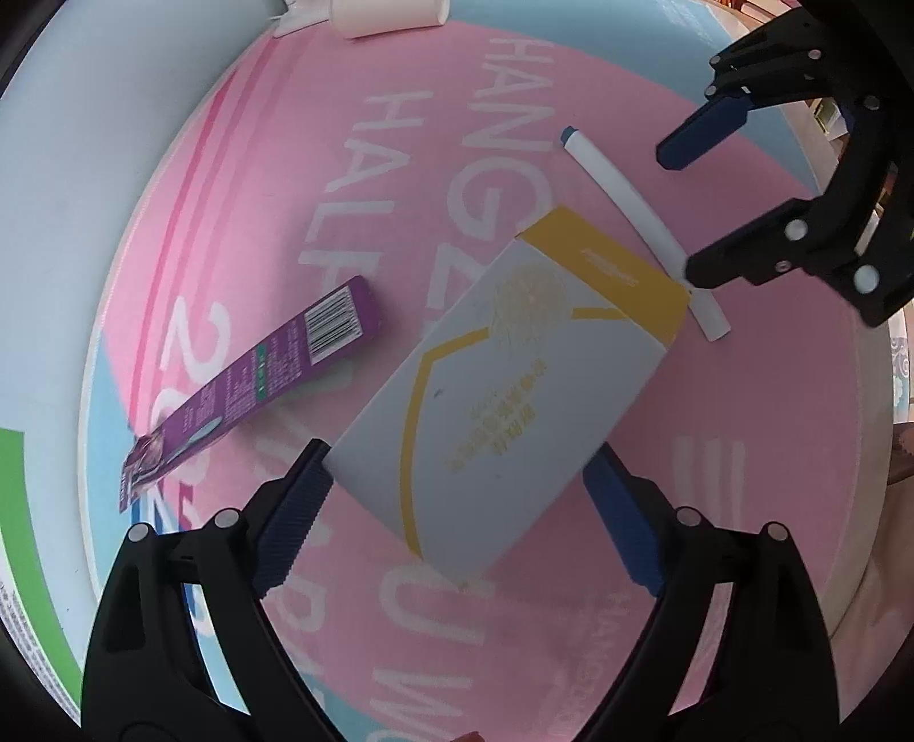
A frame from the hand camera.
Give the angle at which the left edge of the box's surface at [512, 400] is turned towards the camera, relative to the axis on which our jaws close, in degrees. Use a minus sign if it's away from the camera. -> -9
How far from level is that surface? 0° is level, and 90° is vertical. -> 1 degree
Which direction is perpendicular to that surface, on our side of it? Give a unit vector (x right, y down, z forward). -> x=-0.15, y=-0.18, z=-0.97
